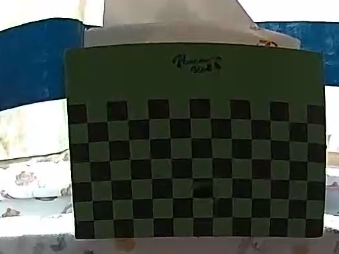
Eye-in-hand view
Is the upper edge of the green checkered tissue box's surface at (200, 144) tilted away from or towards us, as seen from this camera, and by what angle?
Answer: 0°
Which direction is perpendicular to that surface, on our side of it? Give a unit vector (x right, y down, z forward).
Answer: x=0.03, y=-0.04, z=-1.00
